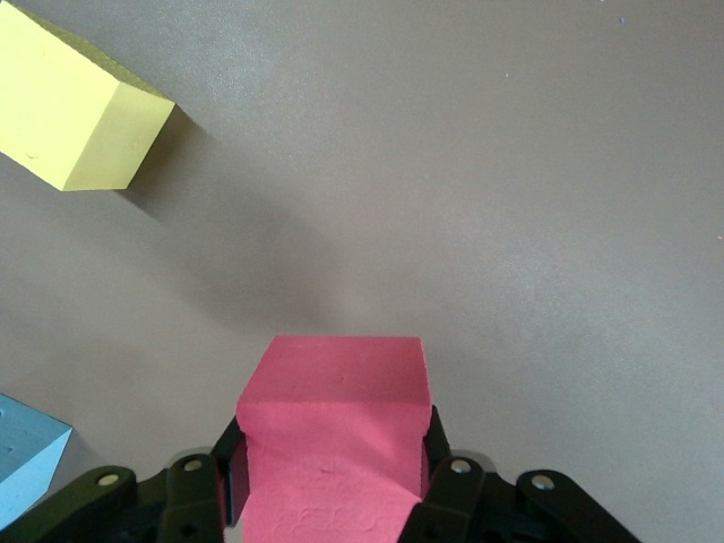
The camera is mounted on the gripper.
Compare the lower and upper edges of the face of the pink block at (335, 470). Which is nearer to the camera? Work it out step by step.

Normal (right, down, forward): (-0.02, 0.18, -0.98)
Result: Upper

